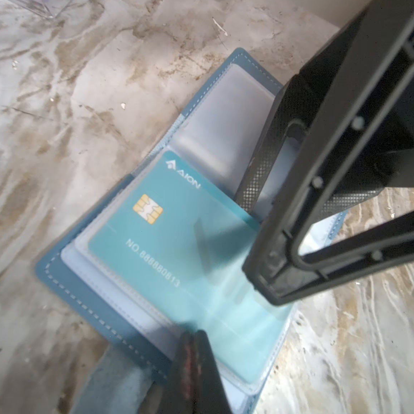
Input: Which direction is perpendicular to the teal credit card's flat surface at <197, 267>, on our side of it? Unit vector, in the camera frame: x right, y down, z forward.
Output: [0.25, -0.24, -0.94]
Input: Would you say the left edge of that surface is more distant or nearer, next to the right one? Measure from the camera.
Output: nearer
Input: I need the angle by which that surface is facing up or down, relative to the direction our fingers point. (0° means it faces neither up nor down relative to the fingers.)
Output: 40° up
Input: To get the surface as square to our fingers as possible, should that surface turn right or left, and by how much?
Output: turn it 14° left
